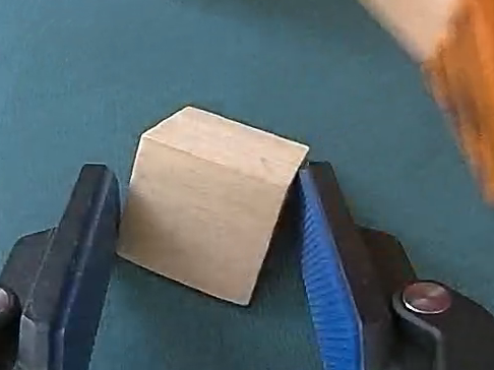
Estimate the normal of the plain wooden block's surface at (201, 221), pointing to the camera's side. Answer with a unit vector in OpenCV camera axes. x=-0.21, y=0.32, z=-0.92
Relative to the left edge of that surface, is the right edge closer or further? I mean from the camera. closer
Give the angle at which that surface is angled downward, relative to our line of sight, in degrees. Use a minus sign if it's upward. 23
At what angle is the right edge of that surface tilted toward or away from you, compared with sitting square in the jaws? toward me by 16 degrees
